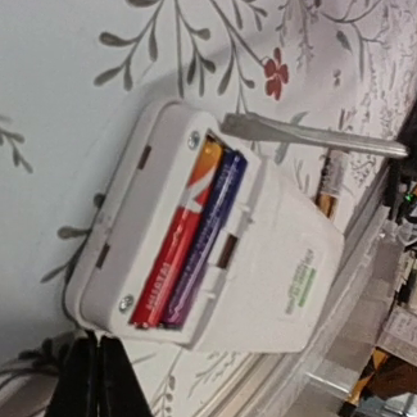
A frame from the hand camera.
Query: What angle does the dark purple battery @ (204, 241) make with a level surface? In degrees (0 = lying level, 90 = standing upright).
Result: 0°
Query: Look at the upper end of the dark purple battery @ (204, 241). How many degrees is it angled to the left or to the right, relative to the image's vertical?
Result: 21° right
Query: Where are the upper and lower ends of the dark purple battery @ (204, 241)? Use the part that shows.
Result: (237, 152) and (168, 328)
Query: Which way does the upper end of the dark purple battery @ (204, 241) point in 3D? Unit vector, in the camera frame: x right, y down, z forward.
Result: x=0.35, y=-0.93, z=0.08
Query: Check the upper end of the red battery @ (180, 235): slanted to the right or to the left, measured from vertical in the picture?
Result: Right
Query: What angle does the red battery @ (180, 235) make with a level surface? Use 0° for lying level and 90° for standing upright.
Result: 1°
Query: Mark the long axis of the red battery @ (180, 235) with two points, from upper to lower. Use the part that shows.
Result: (216, 141) and (140, 327)
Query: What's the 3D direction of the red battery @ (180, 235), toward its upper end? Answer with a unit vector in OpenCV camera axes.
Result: x=0.35, y=-0.93, z=0.12
